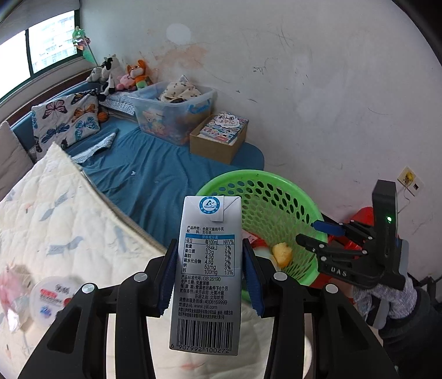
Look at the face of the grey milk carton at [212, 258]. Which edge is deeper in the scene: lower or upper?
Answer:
Upper.
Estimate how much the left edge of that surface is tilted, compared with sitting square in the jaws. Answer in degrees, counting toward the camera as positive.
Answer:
-3
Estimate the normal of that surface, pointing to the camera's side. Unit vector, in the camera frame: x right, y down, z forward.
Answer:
(0.03, -0.56, -0.83)
